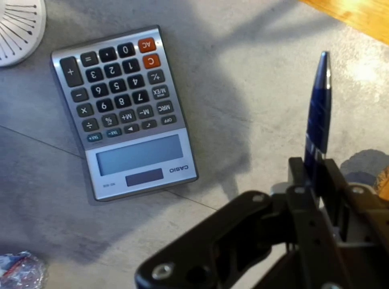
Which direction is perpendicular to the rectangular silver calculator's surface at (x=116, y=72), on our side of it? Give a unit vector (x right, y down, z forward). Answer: [-0.20, 0.14, -0.97]
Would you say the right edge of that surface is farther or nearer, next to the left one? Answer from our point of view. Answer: nearer
